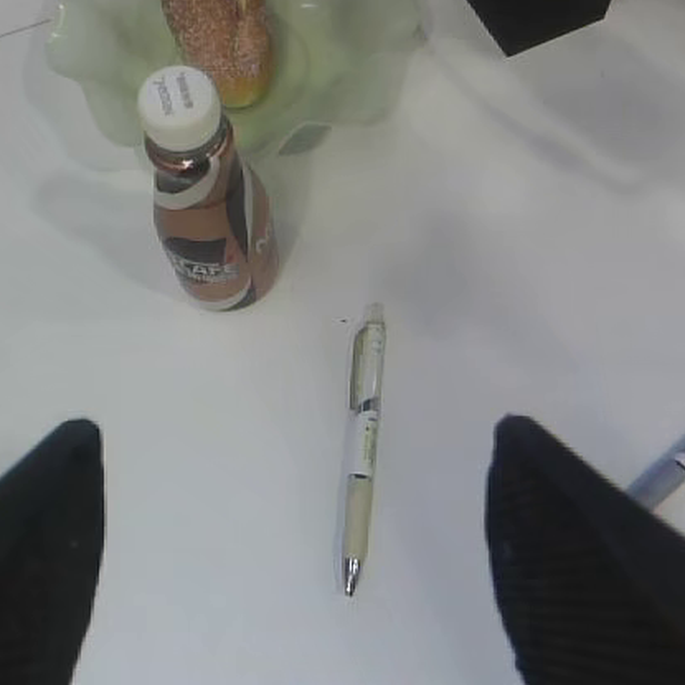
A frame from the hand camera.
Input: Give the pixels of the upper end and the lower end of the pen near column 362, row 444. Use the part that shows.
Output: column 371, row 303 and column 352, row 596
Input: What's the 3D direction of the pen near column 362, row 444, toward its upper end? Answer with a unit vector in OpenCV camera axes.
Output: [0.08, -0.93, 0.35]
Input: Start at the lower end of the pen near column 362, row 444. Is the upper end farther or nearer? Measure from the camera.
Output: Farther.
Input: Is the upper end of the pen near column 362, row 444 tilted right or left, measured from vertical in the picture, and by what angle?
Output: 4° right.
